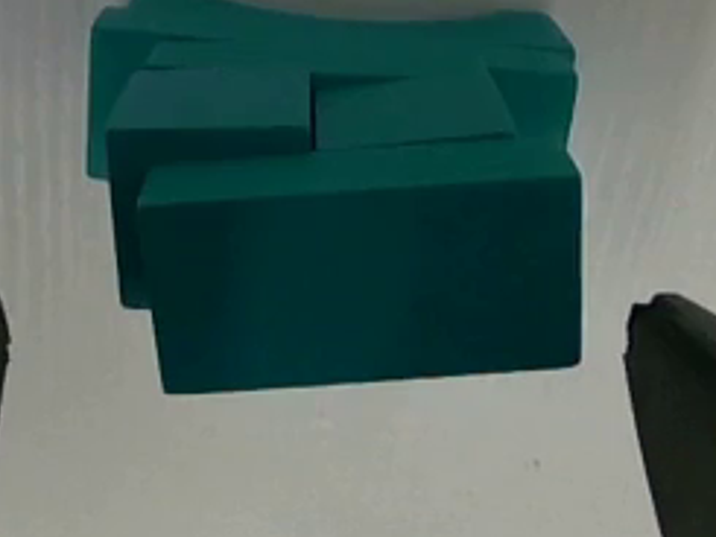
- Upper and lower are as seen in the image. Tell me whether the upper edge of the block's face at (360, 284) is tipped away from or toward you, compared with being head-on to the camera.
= Toward me.
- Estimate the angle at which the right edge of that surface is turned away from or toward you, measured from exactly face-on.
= 3 deg away from me.
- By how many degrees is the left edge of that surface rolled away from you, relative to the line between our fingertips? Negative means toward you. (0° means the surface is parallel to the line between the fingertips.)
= -1
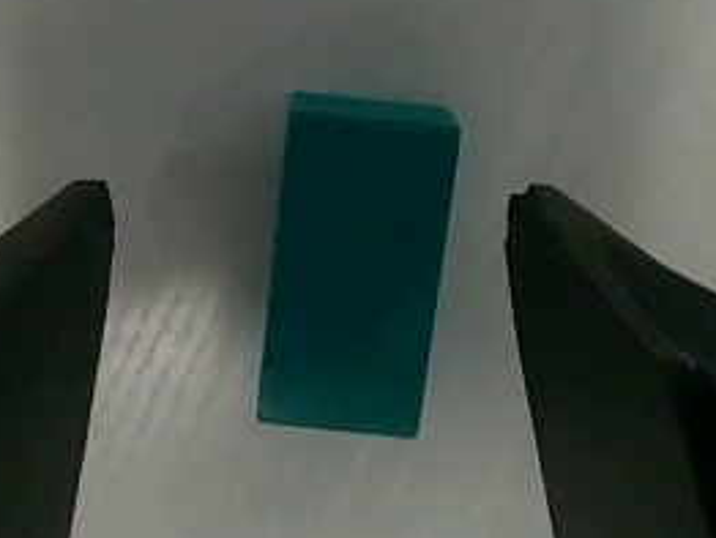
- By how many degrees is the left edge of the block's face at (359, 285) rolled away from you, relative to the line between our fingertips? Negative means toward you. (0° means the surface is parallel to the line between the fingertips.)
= 3
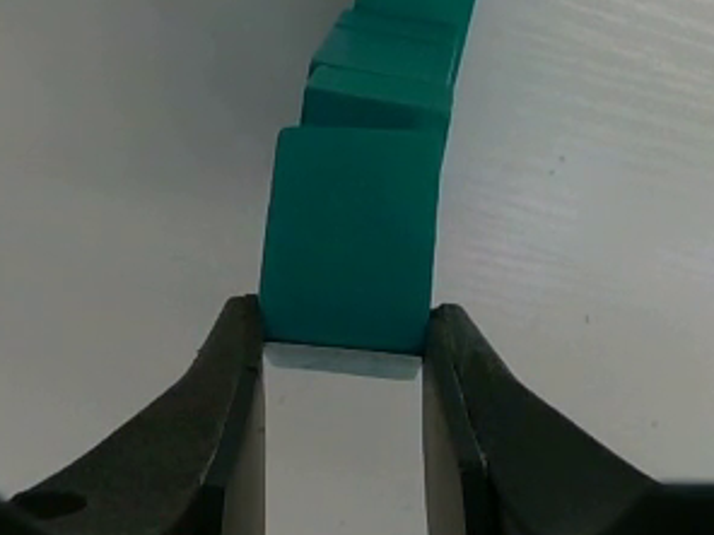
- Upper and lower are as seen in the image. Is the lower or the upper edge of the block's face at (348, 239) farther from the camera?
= The upper edge.
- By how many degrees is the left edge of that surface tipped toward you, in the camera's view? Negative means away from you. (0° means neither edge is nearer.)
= -2
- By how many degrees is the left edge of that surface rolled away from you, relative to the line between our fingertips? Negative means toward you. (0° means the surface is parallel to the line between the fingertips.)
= 1
